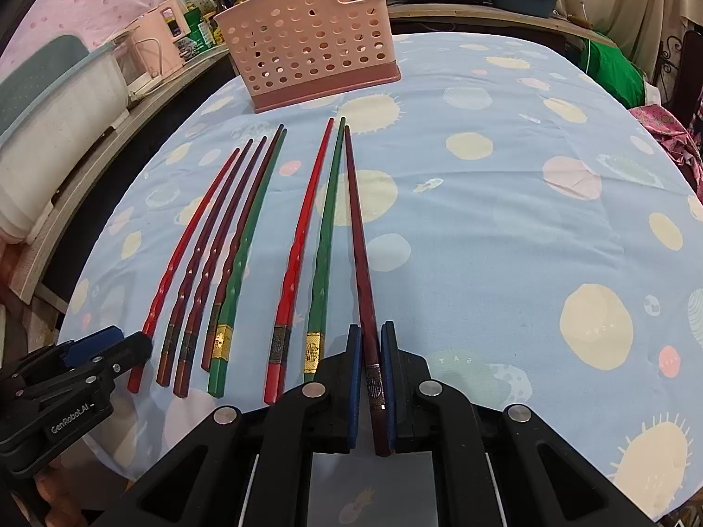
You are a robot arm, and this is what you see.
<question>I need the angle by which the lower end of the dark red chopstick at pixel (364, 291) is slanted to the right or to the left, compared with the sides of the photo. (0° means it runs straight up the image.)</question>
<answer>7° right</answer>
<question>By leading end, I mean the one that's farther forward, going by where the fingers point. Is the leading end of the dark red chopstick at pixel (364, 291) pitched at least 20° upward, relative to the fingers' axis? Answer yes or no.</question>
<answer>Yes</answer>
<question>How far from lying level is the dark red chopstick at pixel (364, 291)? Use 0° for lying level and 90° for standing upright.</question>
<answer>1°</answer>
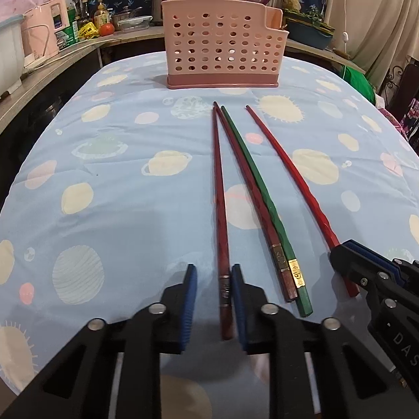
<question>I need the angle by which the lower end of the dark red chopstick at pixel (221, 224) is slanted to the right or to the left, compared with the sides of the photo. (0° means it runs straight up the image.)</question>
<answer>3° right</answer>
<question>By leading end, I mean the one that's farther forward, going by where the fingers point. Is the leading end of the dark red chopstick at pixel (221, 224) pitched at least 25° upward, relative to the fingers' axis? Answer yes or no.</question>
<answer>Yes</answer>
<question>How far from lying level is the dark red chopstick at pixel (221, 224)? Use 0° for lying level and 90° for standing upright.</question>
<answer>1°</answer>
